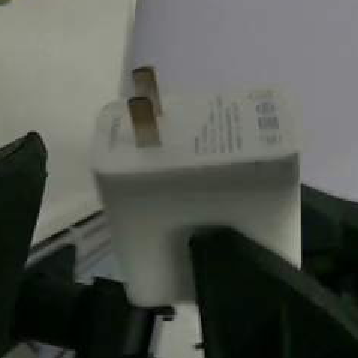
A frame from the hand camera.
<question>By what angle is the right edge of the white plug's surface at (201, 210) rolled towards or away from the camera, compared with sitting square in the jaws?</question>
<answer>away by 5°</answer>
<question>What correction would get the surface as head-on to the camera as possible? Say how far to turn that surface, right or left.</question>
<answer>turn it left by 4°</answer>
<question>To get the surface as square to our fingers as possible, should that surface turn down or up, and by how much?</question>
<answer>turn it down by 16°</answer>
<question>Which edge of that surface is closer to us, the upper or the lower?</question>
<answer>upper</answer>
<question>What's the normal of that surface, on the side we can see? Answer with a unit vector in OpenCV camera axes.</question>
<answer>x=0.01, y=0.69, z=-0.72</answer>
